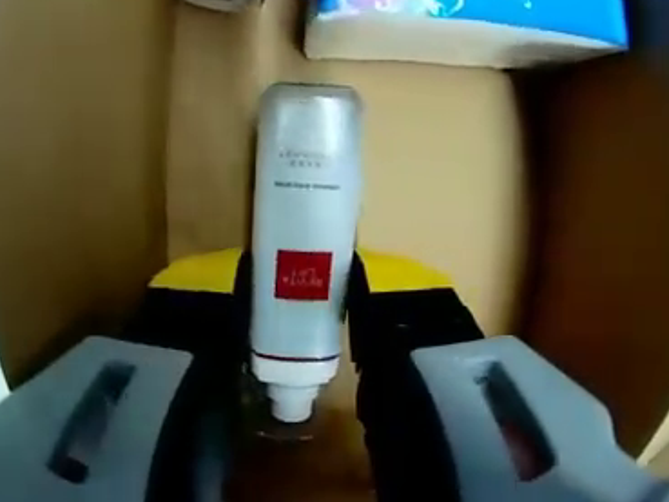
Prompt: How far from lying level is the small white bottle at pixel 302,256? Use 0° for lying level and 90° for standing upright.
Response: 1 degree.

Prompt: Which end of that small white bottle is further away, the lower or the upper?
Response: The lower end.

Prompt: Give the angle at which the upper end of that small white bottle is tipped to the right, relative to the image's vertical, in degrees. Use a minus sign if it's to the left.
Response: 5

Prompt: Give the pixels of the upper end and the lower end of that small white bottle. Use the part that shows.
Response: 315,85 and 284,421

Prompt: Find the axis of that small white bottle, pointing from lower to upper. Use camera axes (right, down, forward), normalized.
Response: [0.09, -0.94, -0.32]

